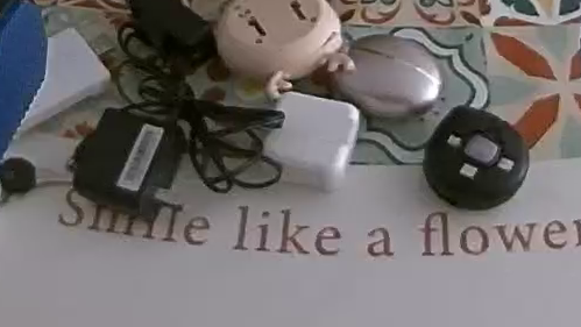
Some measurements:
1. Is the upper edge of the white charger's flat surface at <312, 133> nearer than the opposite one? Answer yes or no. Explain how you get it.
Normal (right, down, forward): x=-0.03, y=-0.47, z=-0.88
Result: No
